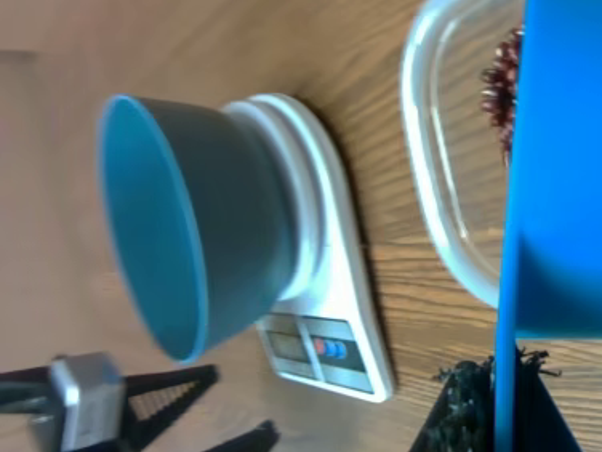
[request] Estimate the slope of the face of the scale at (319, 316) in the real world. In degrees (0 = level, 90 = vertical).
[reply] 6 degrees.
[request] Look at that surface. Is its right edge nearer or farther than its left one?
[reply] Nearer.
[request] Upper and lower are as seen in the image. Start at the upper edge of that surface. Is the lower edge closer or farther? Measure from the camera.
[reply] Farther.
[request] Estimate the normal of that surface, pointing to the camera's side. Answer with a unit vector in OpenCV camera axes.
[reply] [-0.83, 0.29, -0.47]
